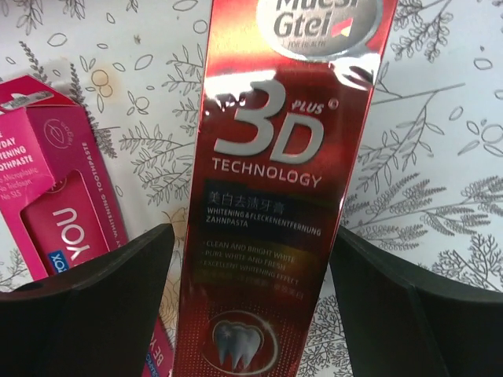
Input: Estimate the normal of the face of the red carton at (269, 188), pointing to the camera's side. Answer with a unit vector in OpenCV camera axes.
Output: x=-0.13, y=0.25, z=-0.96
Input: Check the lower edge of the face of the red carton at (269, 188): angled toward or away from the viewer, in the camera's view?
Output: away
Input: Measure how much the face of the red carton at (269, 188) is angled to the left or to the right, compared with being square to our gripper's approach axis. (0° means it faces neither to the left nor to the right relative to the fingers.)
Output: left by 9 degrees
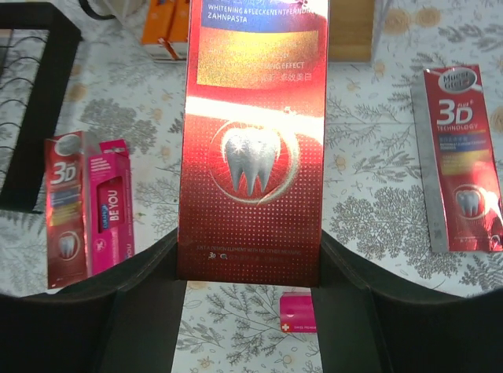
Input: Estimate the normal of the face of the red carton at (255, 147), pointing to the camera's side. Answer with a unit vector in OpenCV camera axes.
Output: x=-0.03, y=-0.03, z=-1.00
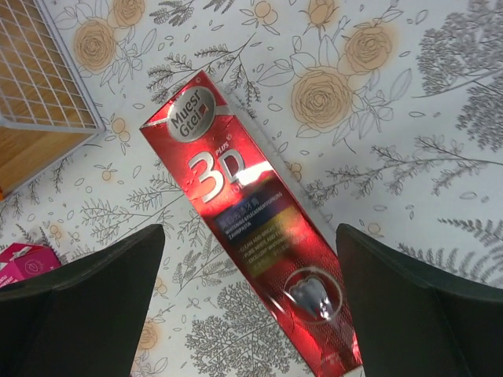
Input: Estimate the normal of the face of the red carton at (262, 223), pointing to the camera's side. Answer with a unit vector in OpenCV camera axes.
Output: x=-0.25, y=0.10, z=-0.96
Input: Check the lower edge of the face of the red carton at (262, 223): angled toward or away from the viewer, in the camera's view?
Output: away
